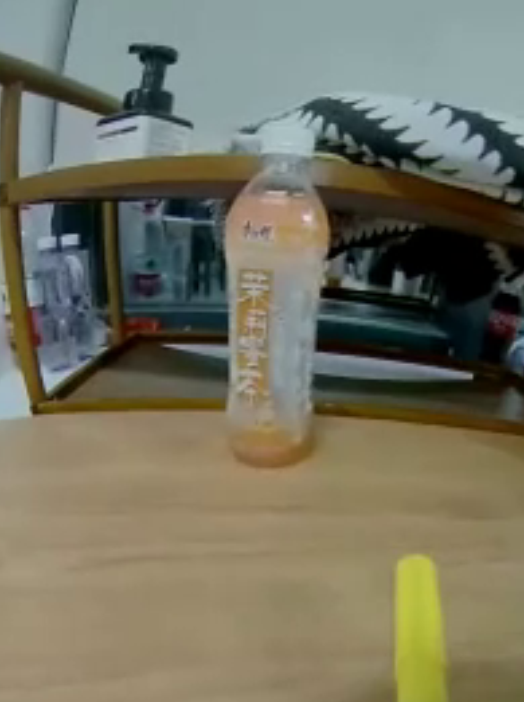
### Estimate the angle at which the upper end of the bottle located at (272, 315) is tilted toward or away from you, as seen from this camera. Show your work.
Ends: upper (290, 155); lower (268, 463)
Axis, lower to upper (right, down, forward): (0.04, -0.97, -0.25)
Result: 11° toward

